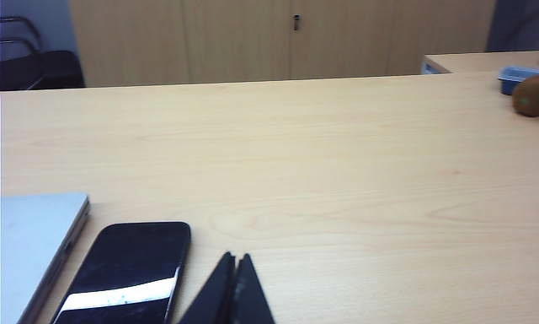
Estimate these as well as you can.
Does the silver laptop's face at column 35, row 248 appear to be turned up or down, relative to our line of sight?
Up.
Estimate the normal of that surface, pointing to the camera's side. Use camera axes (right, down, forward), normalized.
(-0.01, -0.85, -0.52)
